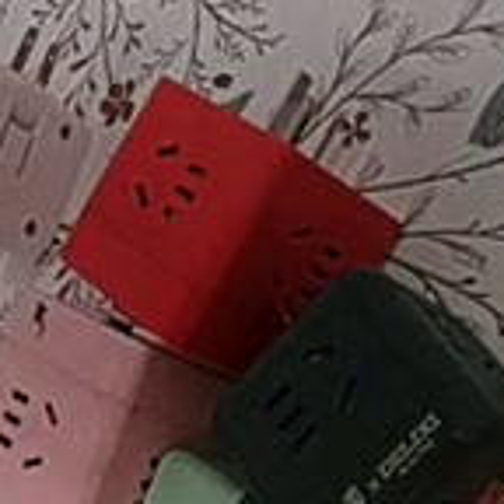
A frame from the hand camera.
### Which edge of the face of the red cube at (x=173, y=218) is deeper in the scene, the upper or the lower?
The upper edge.

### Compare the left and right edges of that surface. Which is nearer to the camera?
The right edge.

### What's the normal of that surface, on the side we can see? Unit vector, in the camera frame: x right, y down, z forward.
(-0.56, -0.31, -0.77)

